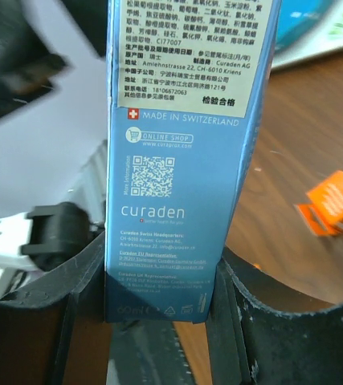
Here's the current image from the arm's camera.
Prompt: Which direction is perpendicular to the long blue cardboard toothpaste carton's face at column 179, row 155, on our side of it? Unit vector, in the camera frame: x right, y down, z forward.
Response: (0.11, 0.40, -0.91)

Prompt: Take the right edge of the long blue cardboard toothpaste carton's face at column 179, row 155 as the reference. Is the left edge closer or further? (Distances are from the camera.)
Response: Closer.

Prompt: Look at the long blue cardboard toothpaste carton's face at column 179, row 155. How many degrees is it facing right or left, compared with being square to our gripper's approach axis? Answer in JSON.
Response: {"direction": "right", "degrees": 5}

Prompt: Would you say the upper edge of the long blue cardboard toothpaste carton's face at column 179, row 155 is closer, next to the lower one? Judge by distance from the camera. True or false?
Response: True.

